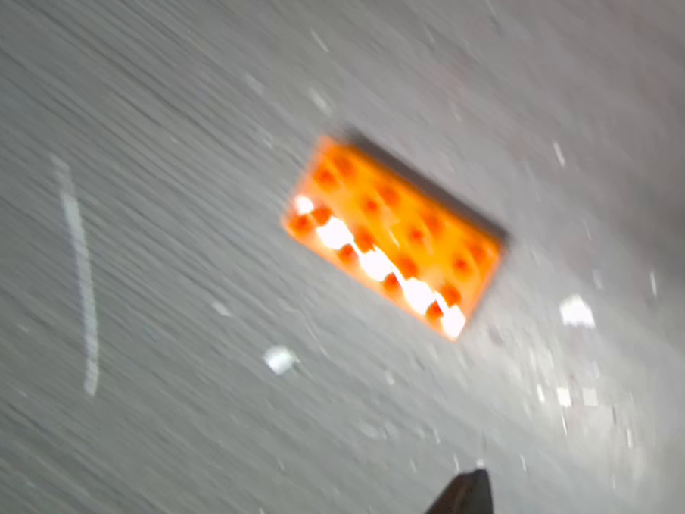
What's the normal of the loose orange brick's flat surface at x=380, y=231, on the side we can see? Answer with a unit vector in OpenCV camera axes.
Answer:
(-0.55, 0.15, -0.82)
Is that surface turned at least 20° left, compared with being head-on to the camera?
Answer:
Yes.
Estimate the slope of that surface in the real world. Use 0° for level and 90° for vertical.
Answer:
2°.
